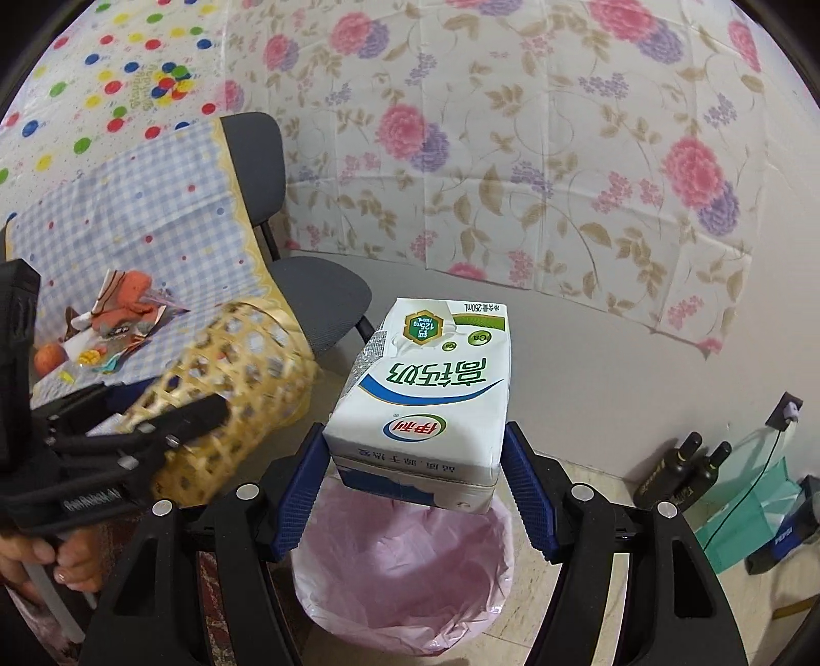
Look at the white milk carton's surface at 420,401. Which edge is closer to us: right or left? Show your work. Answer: Normal (right, down, forward): [-0.12, -0.87, -0.48]
Result: Right
